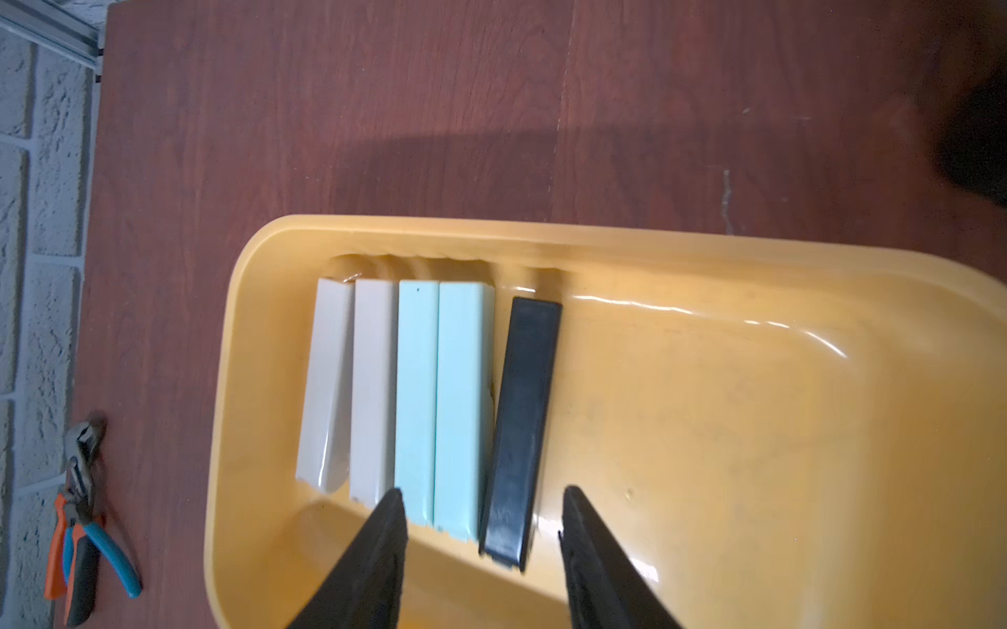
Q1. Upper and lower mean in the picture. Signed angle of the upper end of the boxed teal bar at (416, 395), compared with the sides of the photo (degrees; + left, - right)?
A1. -1

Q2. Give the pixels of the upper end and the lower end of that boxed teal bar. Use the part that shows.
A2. (419, 280) and (414, 527)

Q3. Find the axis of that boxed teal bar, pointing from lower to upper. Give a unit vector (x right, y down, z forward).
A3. (0.02, -1.00, -0.01)

